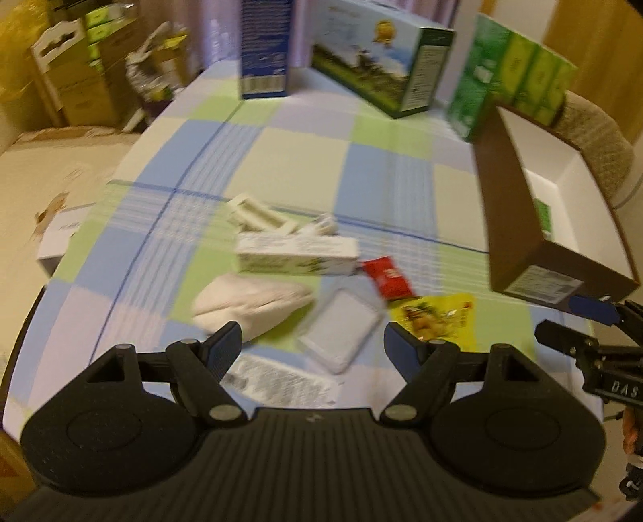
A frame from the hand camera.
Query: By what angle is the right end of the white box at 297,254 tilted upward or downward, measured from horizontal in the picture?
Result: downward by 2 deg
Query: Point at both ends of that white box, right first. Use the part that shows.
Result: 359,256 and 235,252
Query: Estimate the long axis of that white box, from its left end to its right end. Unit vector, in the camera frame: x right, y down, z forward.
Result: x=0.99, y=0.02, z=0.13
